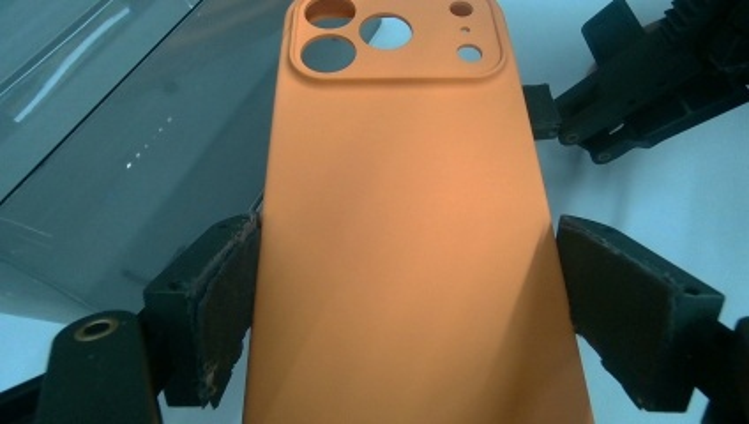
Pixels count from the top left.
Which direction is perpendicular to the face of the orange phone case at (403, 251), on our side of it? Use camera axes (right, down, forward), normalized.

[0.01, -0.37, -0.93]

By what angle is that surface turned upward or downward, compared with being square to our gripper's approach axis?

up by 39 degrees

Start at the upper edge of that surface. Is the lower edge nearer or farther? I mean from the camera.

nearer

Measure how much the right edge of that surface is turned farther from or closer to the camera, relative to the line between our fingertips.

0 degrees

